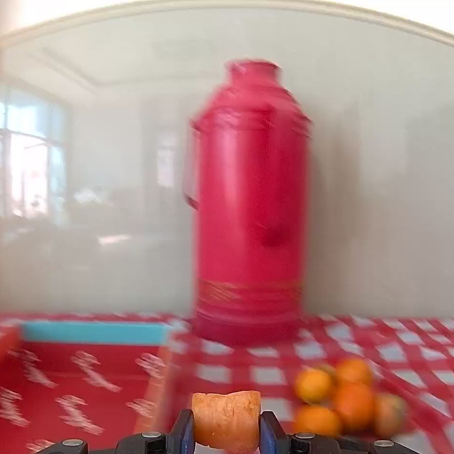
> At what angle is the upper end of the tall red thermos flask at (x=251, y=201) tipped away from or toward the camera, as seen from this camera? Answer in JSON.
{"direction": "toward", "degrees": 3}
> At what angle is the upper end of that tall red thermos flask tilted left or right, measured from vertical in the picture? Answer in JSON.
{"direction": "right", "degrees": 1}
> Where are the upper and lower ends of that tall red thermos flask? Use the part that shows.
(x=252, y=60) and (x=249, y=345)
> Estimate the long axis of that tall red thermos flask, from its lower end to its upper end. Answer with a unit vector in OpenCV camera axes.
(0.00, -0.99, -0.11)
